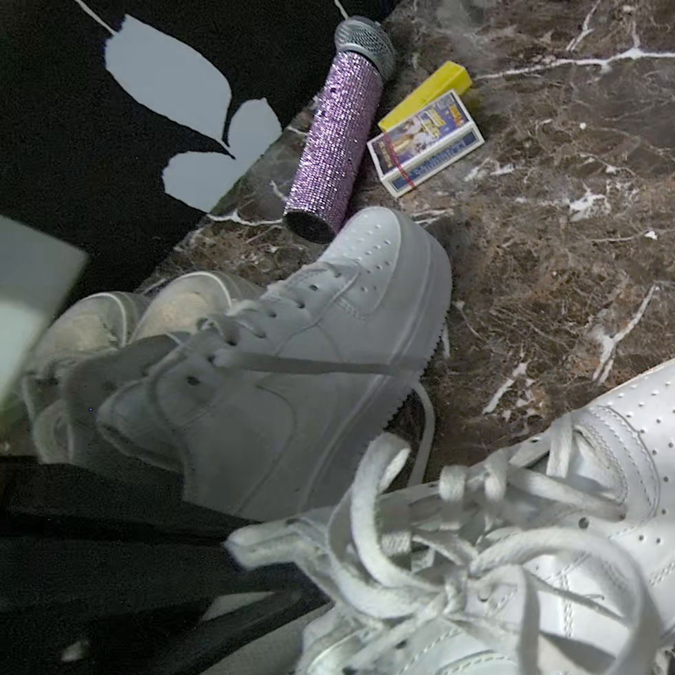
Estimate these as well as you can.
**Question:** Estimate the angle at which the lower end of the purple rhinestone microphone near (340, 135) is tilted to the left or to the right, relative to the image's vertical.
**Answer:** 17° to the left

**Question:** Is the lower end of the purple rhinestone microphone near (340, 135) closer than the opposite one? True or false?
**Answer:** true

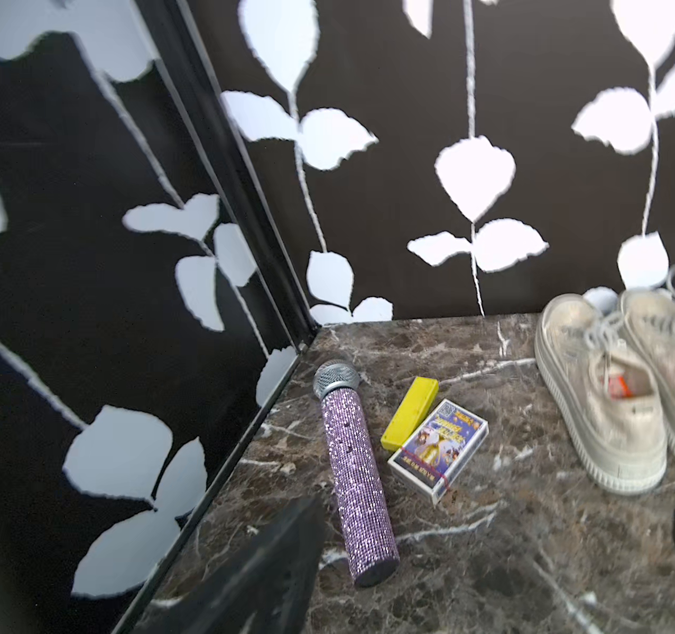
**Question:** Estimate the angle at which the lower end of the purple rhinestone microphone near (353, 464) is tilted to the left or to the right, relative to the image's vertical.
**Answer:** 12° to the right

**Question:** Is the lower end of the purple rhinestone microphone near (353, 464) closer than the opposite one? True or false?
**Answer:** true

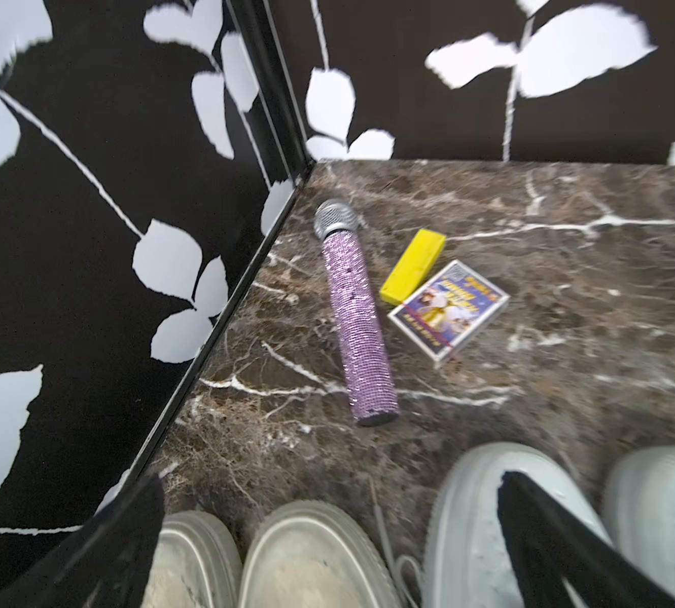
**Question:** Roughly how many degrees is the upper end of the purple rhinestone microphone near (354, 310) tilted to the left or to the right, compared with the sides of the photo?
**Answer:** 12° to the left

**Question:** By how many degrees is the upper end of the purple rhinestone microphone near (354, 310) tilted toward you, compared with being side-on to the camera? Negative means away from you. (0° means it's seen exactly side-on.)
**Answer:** -36

